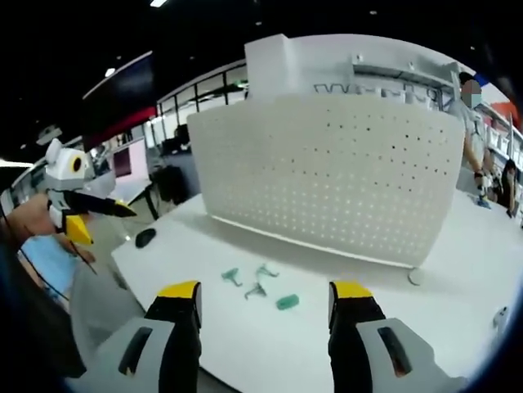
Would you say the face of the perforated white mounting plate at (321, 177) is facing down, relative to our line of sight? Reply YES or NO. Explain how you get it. Normal (right, down, forward): (-0.52, 0.42, -0.74)
Result: YES
